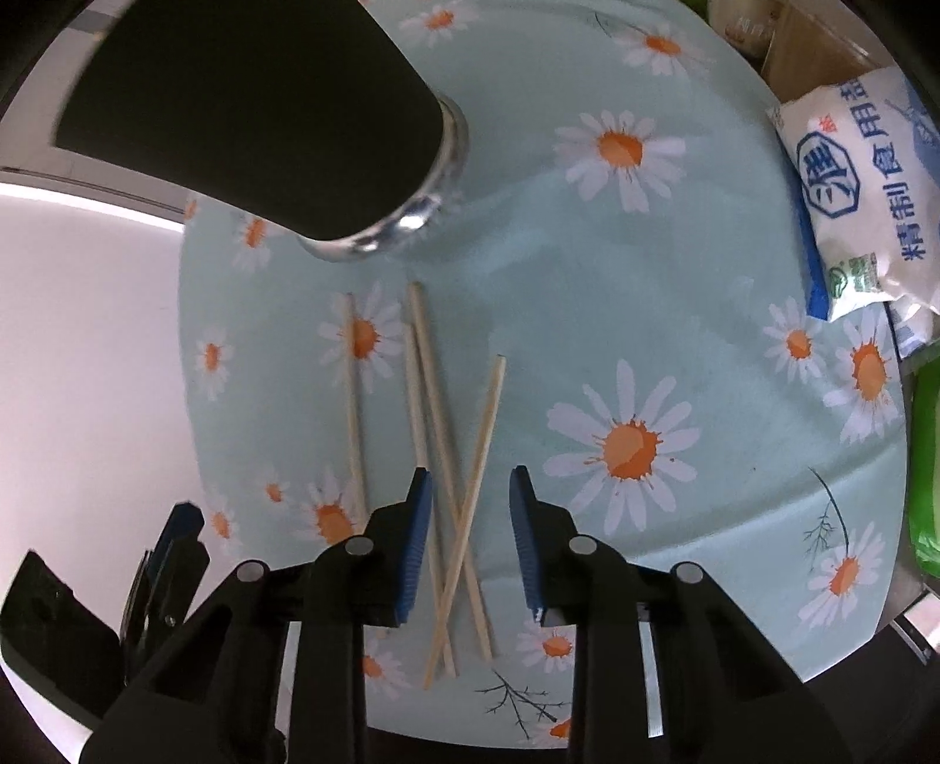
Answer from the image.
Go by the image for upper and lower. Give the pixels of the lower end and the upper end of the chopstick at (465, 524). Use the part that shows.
(425, 688) and (502, 356)
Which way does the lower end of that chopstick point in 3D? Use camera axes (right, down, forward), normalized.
x=-0.20, y=0.98, z=0.04
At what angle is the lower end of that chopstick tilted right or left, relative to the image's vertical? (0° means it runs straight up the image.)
13° left
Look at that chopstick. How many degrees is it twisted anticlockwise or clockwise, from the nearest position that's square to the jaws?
12° clockwise
